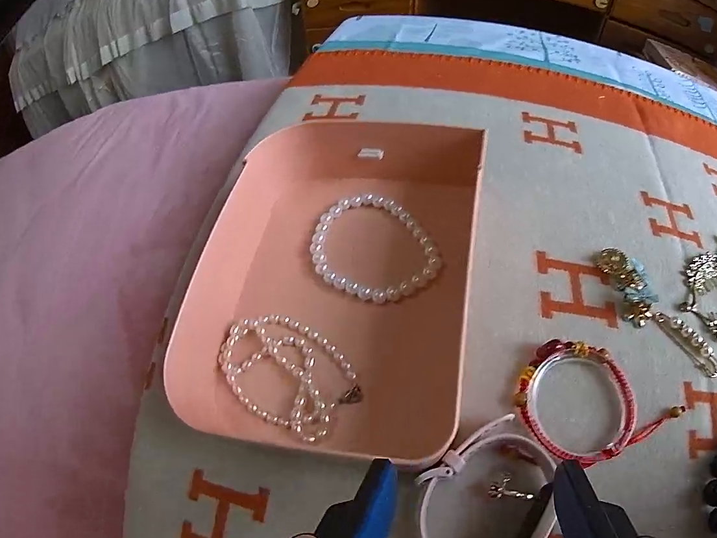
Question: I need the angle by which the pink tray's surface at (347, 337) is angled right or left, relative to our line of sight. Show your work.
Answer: Normal (right, down, forward): [-0.14, -0.55, -0.82]
Result: 11° left

